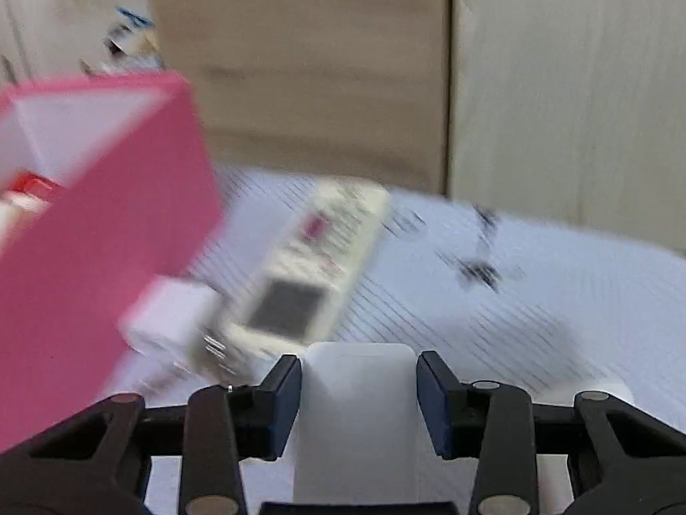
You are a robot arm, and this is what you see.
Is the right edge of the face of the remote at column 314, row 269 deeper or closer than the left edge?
closer
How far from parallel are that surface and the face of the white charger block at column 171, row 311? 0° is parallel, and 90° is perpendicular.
1 deg
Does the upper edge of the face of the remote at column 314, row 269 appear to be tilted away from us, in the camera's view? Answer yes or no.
yes
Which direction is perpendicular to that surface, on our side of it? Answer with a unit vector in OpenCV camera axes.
(-0.09, -0.71, -0.69)
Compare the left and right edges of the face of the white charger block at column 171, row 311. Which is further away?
left
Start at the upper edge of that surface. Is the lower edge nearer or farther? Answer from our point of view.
nearer
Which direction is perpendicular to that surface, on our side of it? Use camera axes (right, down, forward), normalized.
(-0.08, -0.71, -0.70)
